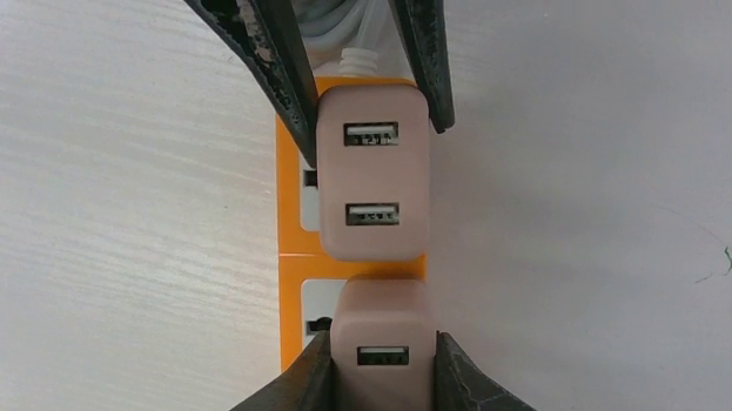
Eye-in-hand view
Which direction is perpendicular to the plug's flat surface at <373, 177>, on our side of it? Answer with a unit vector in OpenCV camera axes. [-0.05, 0.02, -1.00]
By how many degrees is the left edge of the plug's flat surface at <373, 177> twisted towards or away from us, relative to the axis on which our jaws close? 0 degrees
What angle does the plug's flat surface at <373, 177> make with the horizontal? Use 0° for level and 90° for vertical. 1 degree
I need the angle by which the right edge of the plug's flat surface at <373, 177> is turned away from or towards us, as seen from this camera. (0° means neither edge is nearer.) towards by 2 degrees
